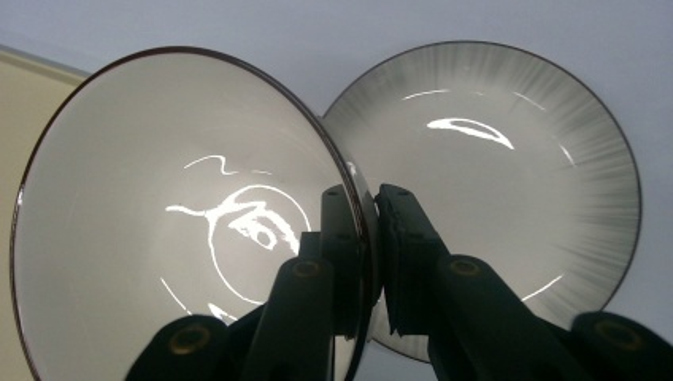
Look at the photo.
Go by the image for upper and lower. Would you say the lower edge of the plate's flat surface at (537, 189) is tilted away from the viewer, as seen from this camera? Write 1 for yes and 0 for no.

1

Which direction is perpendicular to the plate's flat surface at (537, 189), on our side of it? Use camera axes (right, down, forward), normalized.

x=-0.44, y=0.17, z=-0.88

